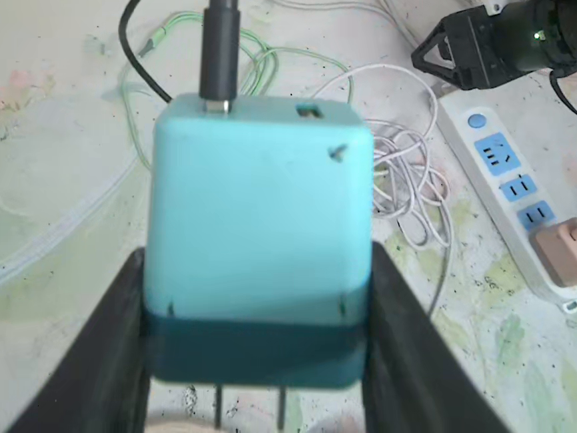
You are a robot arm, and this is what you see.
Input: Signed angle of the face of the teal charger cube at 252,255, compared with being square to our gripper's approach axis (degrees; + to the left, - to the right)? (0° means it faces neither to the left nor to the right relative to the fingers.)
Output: 2
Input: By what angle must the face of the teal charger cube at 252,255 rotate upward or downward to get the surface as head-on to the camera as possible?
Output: turn it 27° up
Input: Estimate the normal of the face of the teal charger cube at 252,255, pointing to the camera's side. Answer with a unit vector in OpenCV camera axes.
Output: [0.05, 0.39, -0.92]
